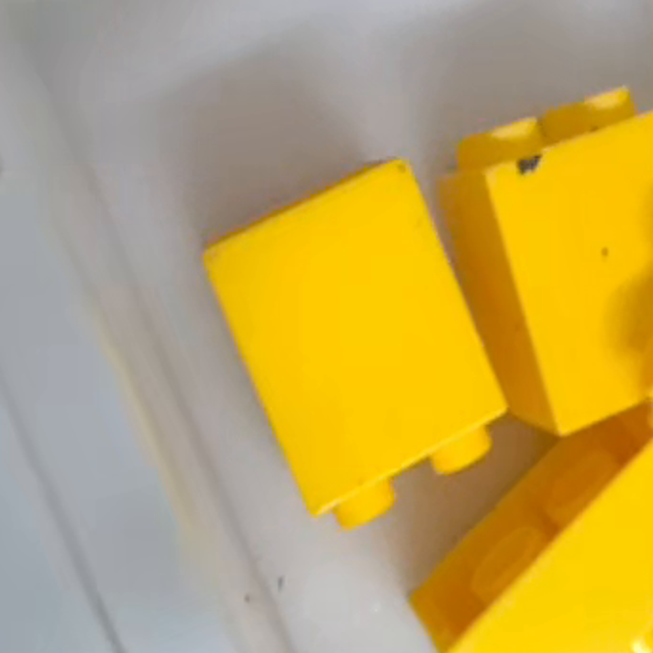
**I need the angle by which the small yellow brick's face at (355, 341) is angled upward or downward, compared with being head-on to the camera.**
7 degrees down

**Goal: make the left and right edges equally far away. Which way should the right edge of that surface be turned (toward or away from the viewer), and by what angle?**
Turn it 7 degrees toward the viewer

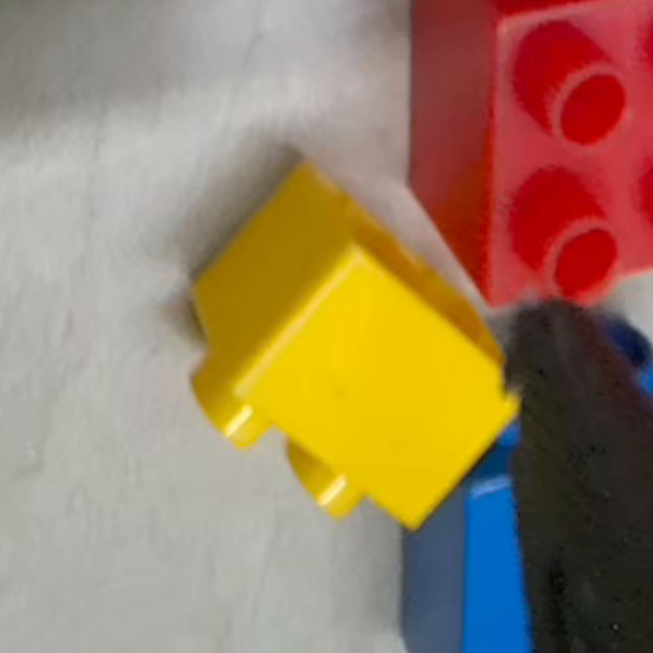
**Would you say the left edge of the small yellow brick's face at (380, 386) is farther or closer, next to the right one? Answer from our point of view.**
Closer

